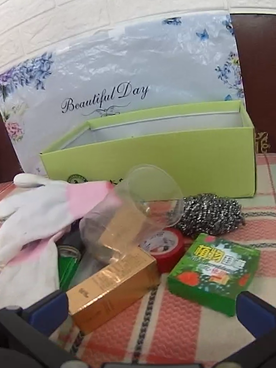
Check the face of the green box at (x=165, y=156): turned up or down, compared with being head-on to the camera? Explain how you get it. Normal (right, down, forward): (-0.27, 0.51, -0.82)
Result: Down.
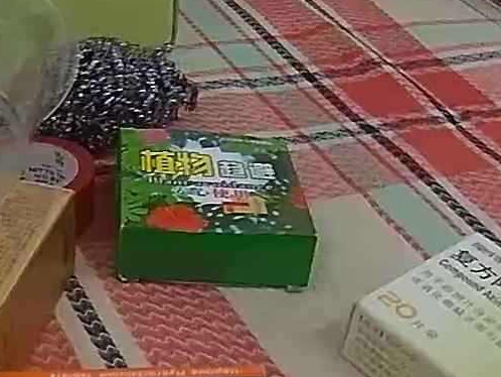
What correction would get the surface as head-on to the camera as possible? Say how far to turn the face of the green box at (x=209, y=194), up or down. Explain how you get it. Normal (right, down, forward): (0.16, -0.84, -0.52)
Result: Turn it down by 57 deg.
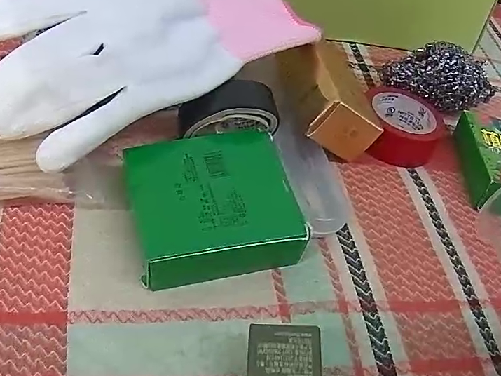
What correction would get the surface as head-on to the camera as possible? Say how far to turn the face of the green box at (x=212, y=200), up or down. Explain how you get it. Normal (right, down, forward): (0.12, -0.65, -0.75)
Result: Turn it down by 40 deg.
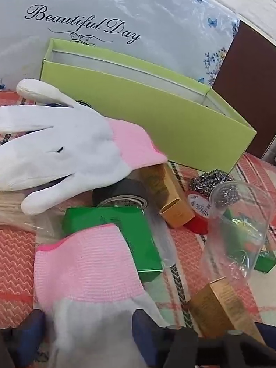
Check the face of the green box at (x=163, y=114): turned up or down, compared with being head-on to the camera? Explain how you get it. Normal (right, down, forward): (0.17, 0.66, -0.73)
Result: Down.
